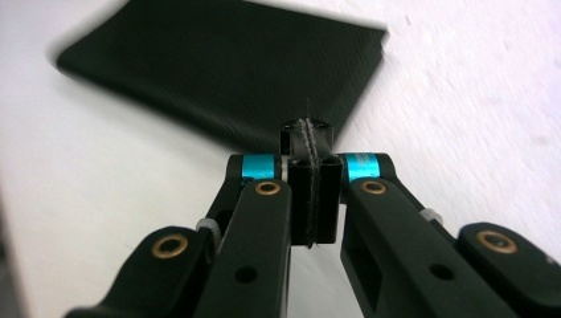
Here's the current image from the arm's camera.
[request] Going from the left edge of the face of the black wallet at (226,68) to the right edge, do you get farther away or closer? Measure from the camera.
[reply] closer
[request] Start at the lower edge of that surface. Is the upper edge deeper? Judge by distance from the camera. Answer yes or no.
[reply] yes
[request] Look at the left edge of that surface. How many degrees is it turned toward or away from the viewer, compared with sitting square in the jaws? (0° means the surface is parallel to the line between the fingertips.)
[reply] 8 degrees away from the viewer
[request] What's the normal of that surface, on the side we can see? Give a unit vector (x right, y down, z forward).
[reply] (-0.13, -0.48, -0.87)
